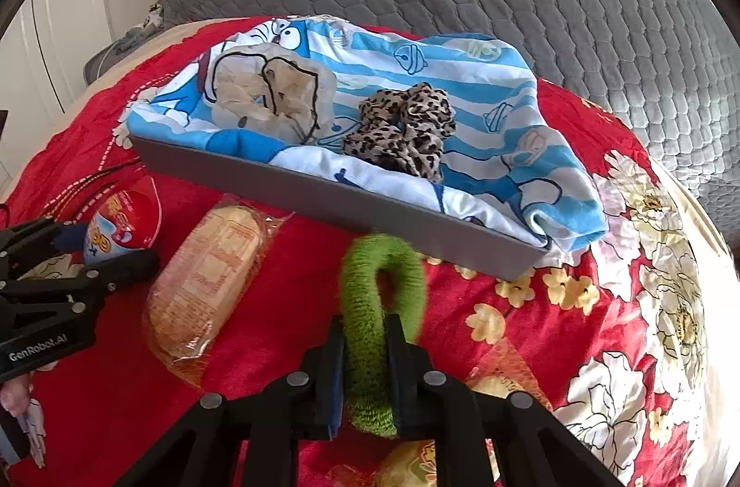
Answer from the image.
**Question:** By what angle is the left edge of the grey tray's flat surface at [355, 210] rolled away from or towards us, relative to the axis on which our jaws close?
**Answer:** away from us by 18 degrees

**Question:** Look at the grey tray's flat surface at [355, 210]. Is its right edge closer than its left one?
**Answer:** yes

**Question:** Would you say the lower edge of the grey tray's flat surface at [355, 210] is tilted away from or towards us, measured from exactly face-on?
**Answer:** away from us

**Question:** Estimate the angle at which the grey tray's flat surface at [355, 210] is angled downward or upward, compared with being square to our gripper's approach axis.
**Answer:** downward by 43 degrees

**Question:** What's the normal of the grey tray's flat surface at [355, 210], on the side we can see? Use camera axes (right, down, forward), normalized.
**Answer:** x=-0.30, y=0.79, z=-0.54

